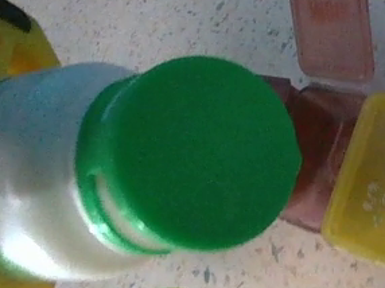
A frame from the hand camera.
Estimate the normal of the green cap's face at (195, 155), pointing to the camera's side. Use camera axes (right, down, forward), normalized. (0.28, -0.14, -0.95)
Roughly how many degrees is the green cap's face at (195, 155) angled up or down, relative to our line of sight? Up by 7 deg.
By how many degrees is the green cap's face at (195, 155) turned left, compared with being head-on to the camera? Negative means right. -17
